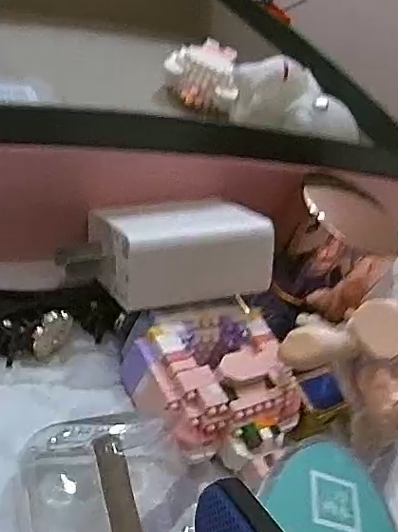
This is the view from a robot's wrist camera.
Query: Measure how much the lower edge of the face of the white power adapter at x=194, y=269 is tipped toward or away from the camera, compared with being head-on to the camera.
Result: 22 deg away
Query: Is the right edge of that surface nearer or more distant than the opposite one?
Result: more distant
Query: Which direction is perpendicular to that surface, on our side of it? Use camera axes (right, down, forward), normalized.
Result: [0.47, 0.32, -0.82]
